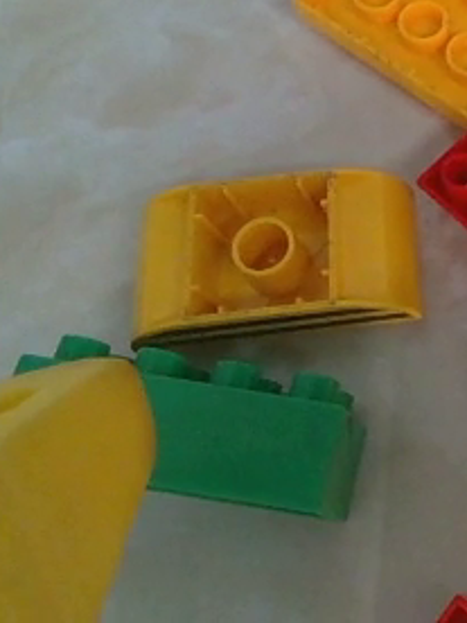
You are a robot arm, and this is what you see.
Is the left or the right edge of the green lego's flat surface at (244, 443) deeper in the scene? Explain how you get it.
Normal (right, down, forward): x=-0.29, y=-0.20, z=-0.94
Result: the left edge
